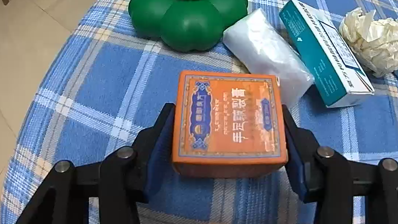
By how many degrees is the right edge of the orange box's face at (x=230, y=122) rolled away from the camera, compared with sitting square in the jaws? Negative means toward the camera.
1
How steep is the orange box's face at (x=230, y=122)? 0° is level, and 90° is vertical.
7°
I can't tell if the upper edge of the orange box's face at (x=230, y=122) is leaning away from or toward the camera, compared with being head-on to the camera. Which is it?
Away
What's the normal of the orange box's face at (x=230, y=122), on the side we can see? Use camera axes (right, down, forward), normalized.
(-0.08, -0.36, -0.93)
